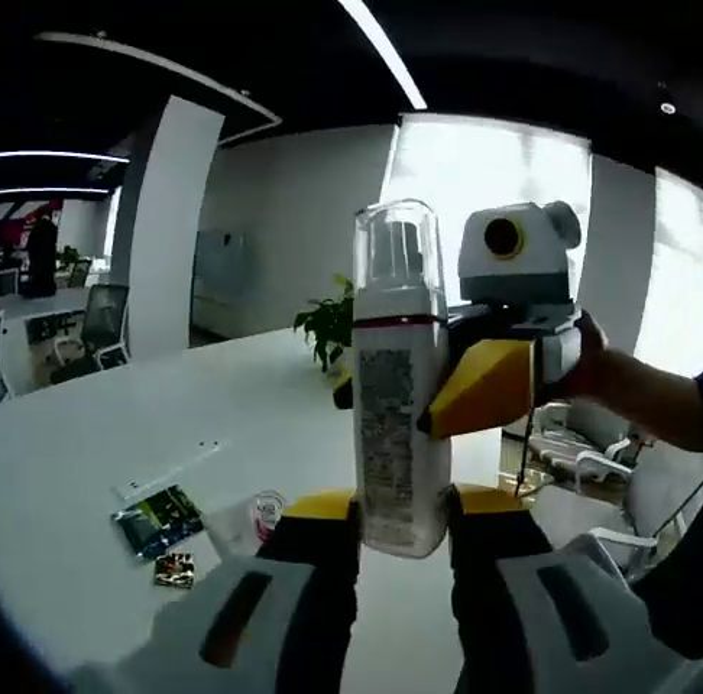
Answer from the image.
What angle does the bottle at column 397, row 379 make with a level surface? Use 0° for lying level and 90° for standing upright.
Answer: 70 deg
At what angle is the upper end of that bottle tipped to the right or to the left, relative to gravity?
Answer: Left by 12 deg
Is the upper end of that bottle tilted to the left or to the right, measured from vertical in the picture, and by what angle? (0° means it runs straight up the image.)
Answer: Left by 1 deg
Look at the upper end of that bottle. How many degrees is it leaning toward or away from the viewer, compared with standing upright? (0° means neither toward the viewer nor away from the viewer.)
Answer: Away by 16 deg
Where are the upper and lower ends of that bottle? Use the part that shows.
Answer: column 395, row 200 and column 399, row 557
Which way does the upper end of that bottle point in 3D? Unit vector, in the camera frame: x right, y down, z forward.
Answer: x=-0.01, y=-1.00, z=0.04
